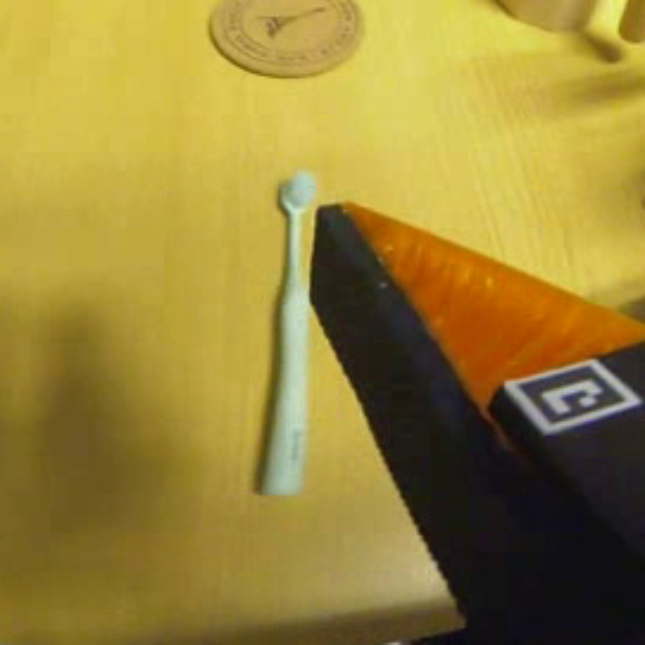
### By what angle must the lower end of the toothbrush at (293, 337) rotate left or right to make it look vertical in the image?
Turn it right by 3°

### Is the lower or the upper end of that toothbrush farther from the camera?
The upper end

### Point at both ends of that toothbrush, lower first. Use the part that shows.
(278, 496) and (298, 172)

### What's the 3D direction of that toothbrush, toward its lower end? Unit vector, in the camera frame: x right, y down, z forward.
[0.01, 0.91, -0.41]

